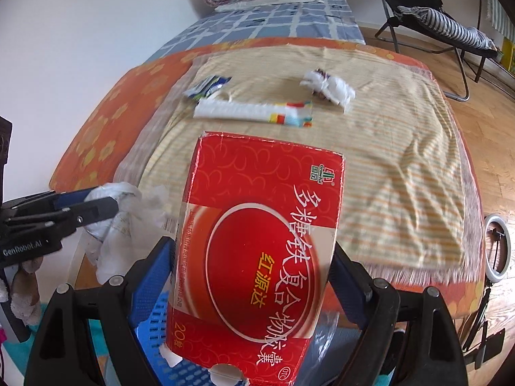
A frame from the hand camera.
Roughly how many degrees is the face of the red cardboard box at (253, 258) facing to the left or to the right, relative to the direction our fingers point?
To the left by 7°.
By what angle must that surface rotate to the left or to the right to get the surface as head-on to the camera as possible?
Turn it to the right by 4°.
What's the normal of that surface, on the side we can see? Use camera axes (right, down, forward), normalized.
x=-0.05, y=-0.14, z=-0.99
